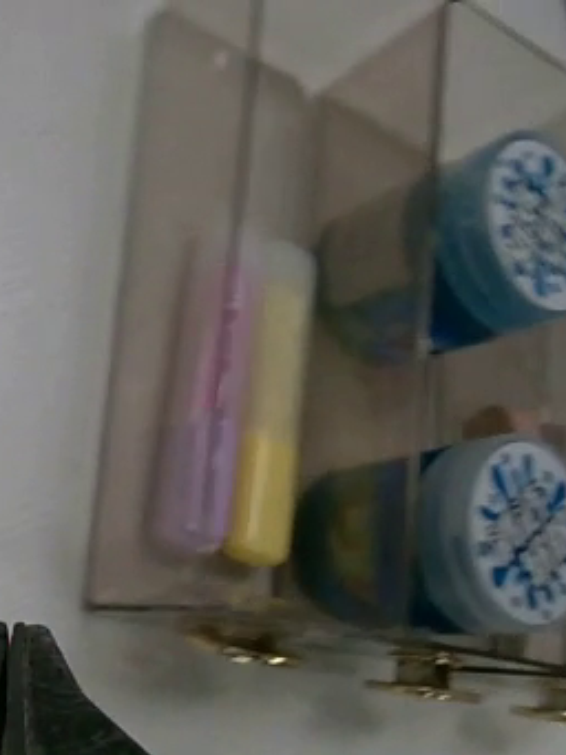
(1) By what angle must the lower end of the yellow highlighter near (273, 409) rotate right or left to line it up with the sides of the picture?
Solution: turn it 7° right
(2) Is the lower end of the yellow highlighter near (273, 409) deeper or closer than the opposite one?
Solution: closer
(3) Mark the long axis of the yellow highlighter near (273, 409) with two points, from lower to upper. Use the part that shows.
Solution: (253, 566) and (293, 242)
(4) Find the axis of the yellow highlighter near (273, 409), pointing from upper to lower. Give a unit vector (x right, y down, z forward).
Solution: x=-0.09, y=0.90, z=-0.44
